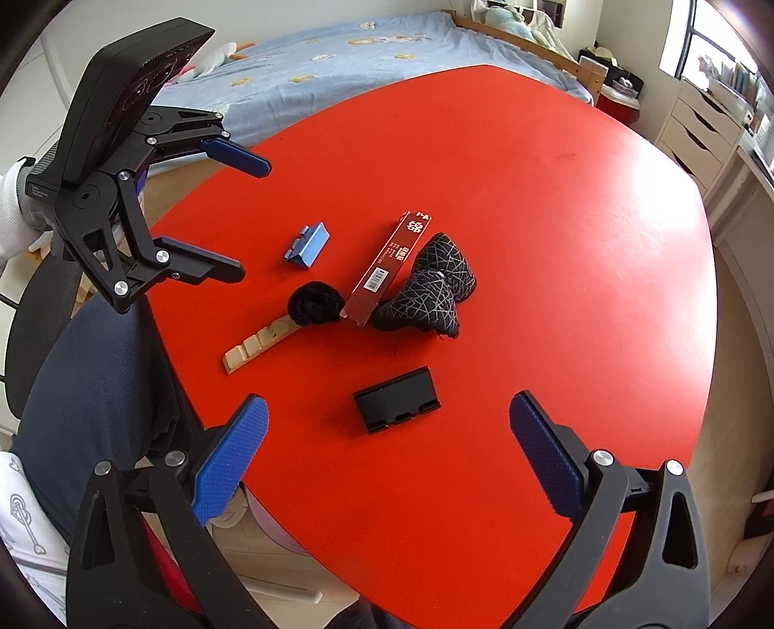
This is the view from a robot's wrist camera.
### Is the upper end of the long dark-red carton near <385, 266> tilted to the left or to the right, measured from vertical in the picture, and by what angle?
32° right

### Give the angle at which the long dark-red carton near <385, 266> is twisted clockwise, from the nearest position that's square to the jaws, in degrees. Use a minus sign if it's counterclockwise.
34

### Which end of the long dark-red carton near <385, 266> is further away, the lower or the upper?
Upper

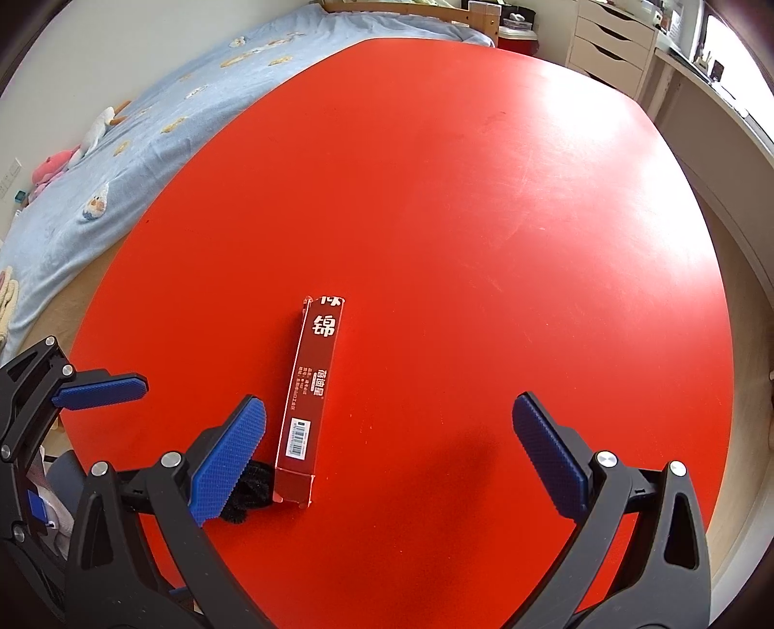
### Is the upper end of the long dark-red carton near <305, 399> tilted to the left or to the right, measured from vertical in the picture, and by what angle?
10° right

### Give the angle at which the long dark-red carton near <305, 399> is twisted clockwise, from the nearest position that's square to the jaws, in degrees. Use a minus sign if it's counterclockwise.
9

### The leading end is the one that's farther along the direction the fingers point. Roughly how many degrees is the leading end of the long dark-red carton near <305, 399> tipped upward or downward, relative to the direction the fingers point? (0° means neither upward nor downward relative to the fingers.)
51° up

